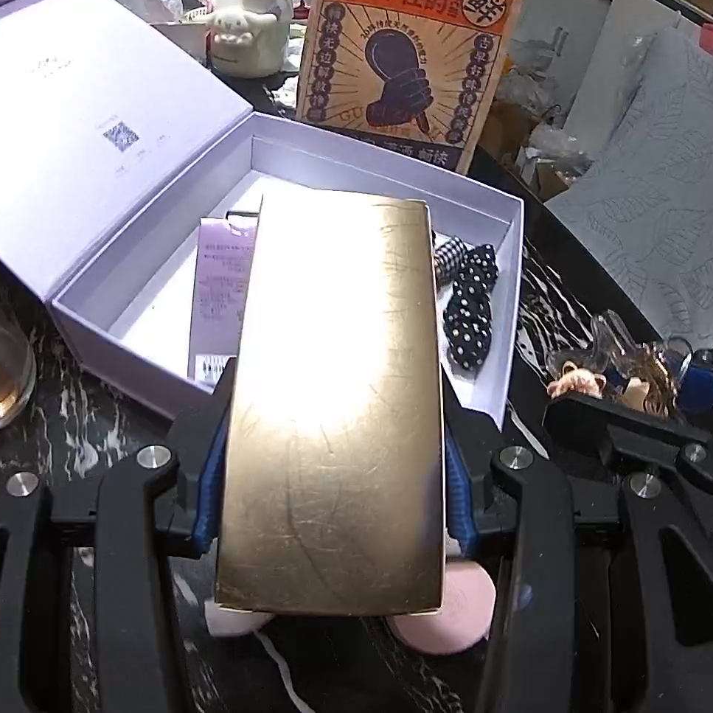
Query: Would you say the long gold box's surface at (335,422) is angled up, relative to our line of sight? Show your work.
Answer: Normal (right, down, forward): [0.12, -0.29, -0.95]
Result: yes
